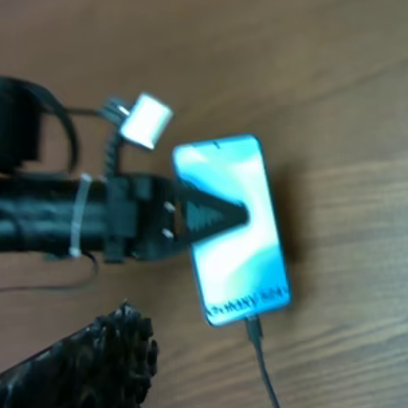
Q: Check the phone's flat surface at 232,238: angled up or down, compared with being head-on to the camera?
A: down
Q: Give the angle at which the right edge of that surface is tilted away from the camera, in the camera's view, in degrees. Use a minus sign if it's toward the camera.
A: -1
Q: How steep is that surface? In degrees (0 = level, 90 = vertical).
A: 34°
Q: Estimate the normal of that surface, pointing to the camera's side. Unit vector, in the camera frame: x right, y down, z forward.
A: [-0.08, 0.10, -0.99]
